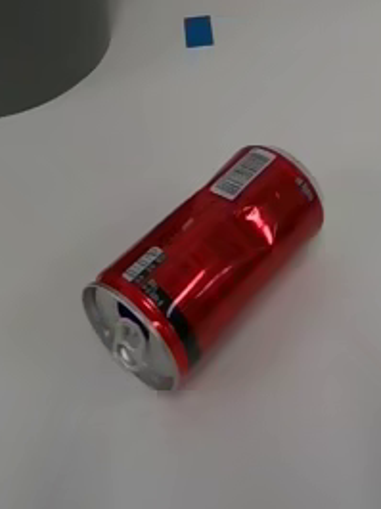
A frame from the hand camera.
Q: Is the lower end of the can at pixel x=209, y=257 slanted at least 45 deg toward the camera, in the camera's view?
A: No.
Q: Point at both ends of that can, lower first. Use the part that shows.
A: x=115, y=357 and x=299, y=163
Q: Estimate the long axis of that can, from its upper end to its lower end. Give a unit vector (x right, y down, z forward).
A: (-0.64, 0.64, -0.43)
